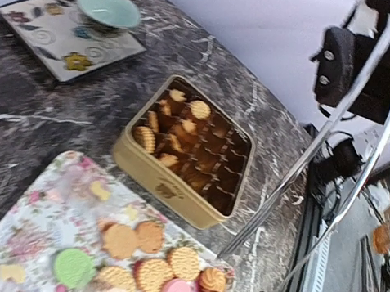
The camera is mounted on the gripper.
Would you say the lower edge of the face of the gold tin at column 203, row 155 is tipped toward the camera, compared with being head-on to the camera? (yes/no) yes
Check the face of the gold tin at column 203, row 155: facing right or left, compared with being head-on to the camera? right
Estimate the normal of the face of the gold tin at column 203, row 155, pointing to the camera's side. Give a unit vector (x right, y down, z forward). x=0.55, y=-0.49, z=-0.67
